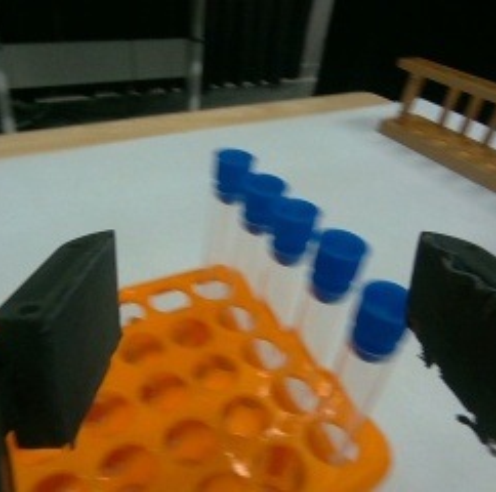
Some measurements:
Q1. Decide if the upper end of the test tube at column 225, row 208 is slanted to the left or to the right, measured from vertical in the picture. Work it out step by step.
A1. Ends: upper column 234, row 148; lower column 216, row 266
Result: right

